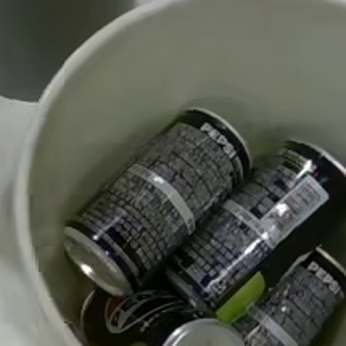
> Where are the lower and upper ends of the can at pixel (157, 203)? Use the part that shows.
(88, 277) and (228, 125)
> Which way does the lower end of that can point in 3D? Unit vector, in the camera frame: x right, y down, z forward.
[-0.62, 0.68, -0.39]
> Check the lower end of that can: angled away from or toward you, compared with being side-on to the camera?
Toward me
